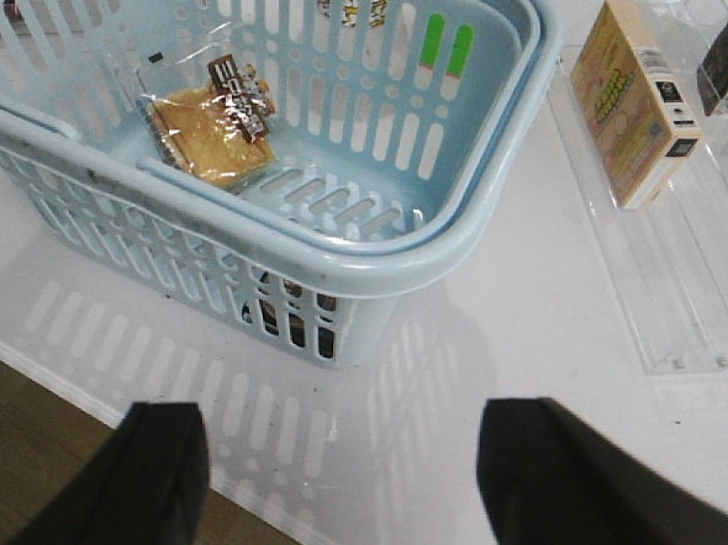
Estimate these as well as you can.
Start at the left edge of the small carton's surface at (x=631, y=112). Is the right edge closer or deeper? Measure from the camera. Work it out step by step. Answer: Normal (right, down, forward): (-0.99, 0.04, -0.14)
Result: Closer
